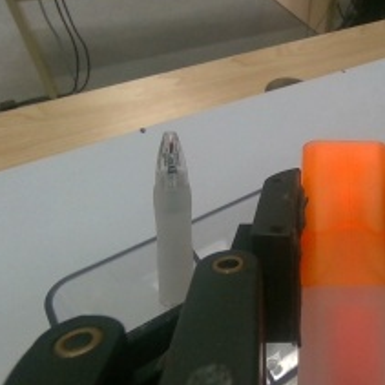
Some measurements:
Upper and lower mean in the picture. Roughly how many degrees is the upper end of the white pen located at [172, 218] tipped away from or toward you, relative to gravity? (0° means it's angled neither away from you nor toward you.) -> 32° away
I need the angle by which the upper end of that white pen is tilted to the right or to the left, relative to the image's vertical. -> 2° left
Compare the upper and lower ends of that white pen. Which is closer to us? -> upper
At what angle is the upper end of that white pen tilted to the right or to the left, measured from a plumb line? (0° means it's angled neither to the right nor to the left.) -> 13° right
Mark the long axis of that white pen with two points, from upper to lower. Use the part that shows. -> [169, 132] and [176, 306]
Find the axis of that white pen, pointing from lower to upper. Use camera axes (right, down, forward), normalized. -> (-0.02, -0.97, -0.25)
